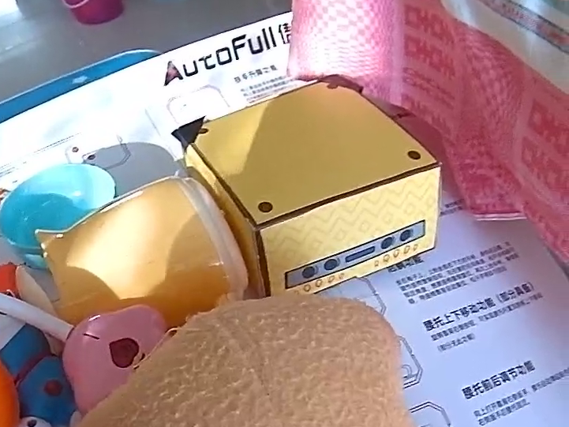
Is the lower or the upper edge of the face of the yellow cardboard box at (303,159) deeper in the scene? Upper
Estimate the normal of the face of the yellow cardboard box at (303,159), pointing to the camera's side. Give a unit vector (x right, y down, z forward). [-0.08, -0.74, -0.67]
